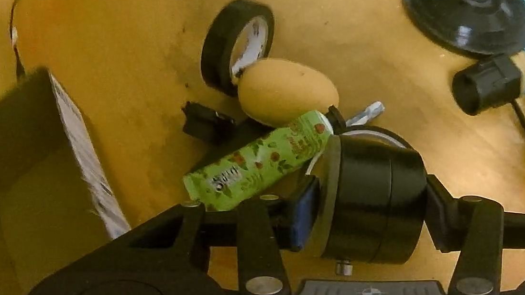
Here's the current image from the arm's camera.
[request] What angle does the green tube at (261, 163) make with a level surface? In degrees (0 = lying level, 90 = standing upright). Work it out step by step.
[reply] Ends: right (329, 122); left (193, 203)
Axis, left to right (right, down, forward): (0.85, -0.50, -0.13)
Up: (-0.11, -0.45, -0.88)
Result: 14 degrees
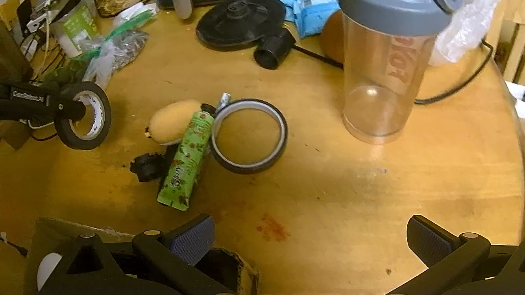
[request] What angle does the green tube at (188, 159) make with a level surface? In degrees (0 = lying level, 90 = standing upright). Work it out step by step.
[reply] Ends: lower (173, 207); upper (205, 111)
Axis, upper to lower (right, down, forward): (-0.29, 0.93, -0.22)
Up: (-0.18, -0.54, -0.83)
Result: 15 degrees
